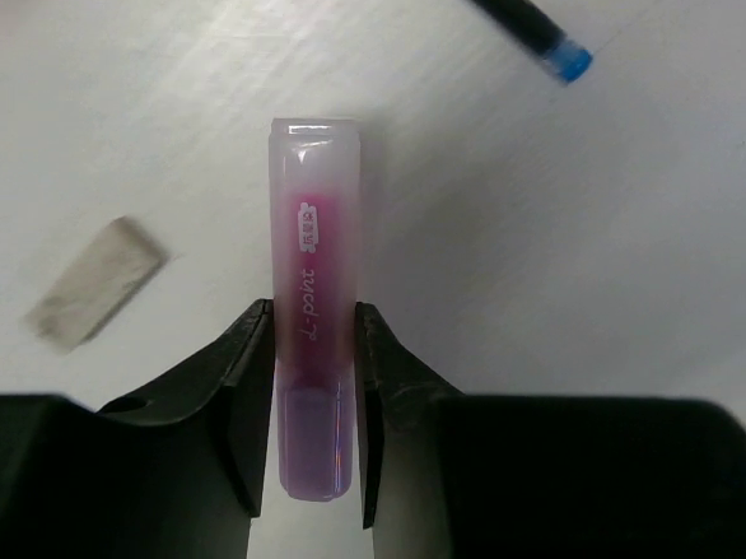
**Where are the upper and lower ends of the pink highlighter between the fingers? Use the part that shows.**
x=316, y=119 and x=315, y=501

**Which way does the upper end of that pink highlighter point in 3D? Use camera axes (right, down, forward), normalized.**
[0.03, -0.96, -0.27]

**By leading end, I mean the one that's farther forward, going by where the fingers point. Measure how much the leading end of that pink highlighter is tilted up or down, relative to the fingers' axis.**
52 deg up.

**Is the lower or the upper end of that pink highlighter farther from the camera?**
The lower end.

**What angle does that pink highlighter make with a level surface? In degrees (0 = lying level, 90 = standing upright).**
8 deg.

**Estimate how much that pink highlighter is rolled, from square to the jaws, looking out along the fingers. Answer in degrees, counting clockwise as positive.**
1

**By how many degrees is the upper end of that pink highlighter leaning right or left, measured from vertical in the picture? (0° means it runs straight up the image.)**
0 deg.

